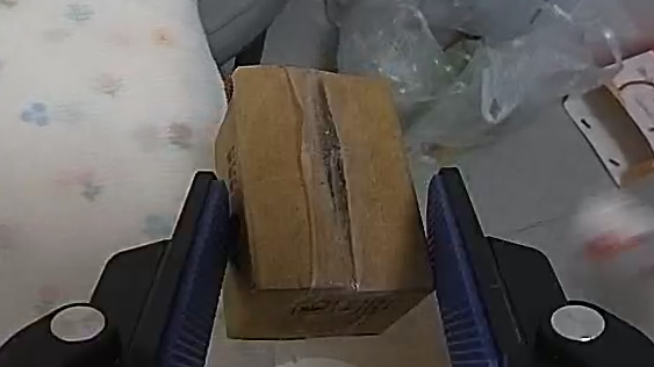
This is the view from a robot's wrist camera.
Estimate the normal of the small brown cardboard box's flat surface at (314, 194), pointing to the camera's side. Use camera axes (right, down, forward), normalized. (0.22, -0.47, -0.86)
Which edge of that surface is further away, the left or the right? the right edge
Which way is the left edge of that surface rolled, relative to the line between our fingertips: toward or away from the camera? toward the camera
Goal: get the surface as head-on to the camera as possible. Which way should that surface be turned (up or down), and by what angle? turn it 28° down
